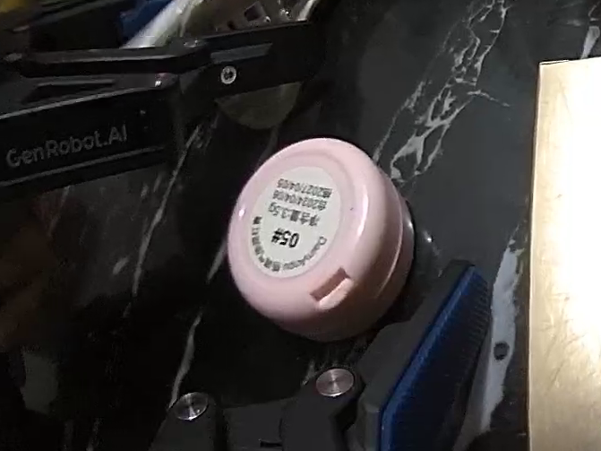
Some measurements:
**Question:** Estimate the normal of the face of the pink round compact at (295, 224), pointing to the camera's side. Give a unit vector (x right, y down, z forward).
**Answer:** (-0.54, -0.41, -0.74)

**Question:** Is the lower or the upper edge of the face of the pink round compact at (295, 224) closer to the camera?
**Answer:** The lower edge

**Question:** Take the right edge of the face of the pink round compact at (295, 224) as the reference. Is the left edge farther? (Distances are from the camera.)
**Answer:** Yes

